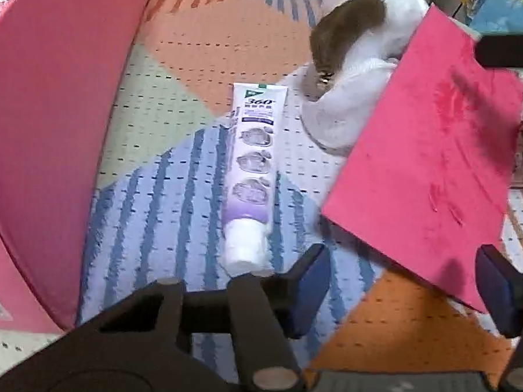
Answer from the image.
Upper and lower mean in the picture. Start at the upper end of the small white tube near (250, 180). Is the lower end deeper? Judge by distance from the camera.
No.
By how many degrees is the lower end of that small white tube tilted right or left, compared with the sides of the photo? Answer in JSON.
{"direction": "left", "degrees": 7}
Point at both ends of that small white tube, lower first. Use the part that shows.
(241, 277) and (263, 83)
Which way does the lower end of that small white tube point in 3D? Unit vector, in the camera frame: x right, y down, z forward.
x=-0.06, y=0.72, z=-0.69
